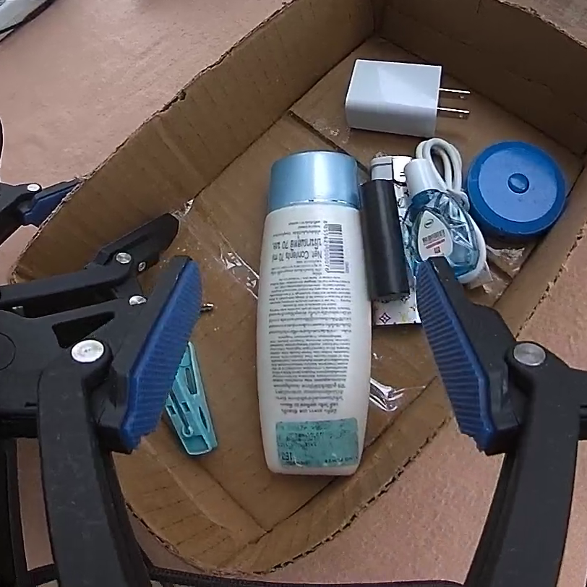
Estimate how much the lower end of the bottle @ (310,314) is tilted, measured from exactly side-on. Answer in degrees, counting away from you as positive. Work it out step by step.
Ends: lower (308,474); upper (312,151)
Axis, upper to lower (right, down, forward): (-0.02, 0.97, -0.23)
Result: -12
